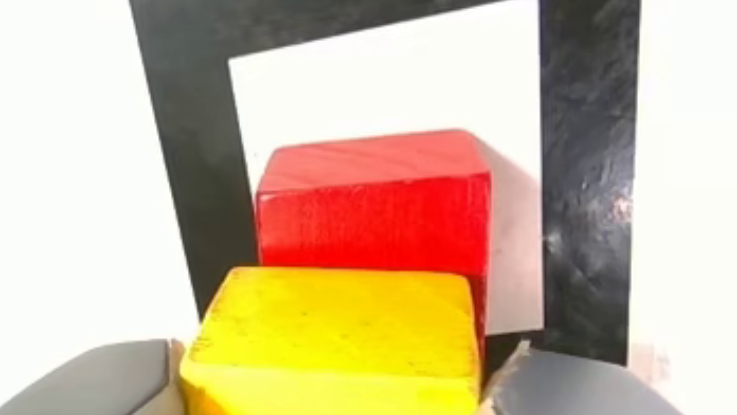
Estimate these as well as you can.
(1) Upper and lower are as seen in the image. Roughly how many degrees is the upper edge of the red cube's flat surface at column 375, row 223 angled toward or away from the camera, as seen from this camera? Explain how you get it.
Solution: Normal (right, down, forward): [-0.03, 0.16, -0.99]
Result: 10 degrees toward
